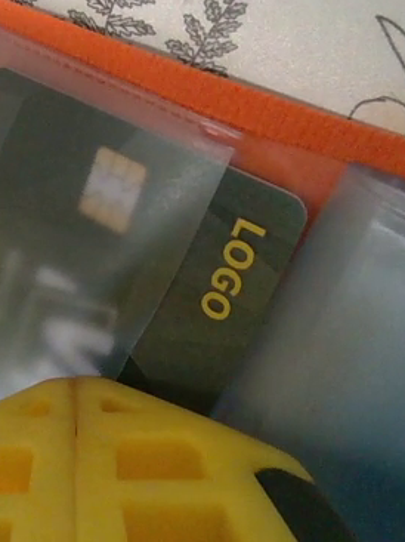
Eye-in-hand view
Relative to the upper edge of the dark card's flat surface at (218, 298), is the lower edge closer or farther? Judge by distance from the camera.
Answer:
farther
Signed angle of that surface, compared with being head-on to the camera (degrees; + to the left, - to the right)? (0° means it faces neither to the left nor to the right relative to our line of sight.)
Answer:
18
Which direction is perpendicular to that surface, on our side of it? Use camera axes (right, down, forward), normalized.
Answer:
x=-0.32, y=0.26, z=-0.91
